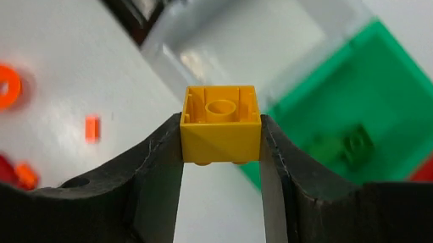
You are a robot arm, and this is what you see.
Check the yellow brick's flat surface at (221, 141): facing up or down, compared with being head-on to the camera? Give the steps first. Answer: Normal (right, down, forward): [-0.01, 0.58, -0.81]
Result: Down
